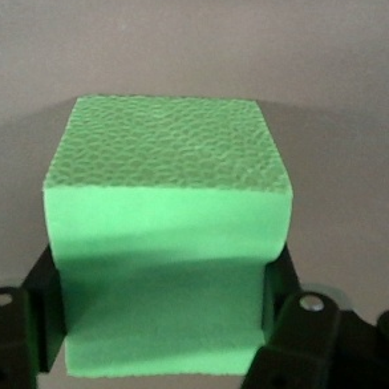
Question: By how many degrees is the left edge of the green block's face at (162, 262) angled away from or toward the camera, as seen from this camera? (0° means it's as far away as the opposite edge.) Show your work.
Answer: Normal (right, down, forward): x=0.06, y=0.54, z=-0.84
Result: toward by 1 degree

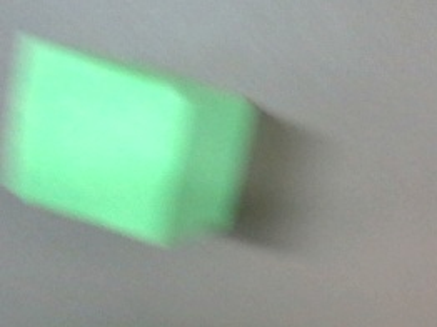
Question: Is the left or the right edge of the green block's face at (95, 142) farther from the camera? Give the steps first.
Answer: Normal (right, down, forward): x=-0.42, y=0.03, z=-0.91
Result: left

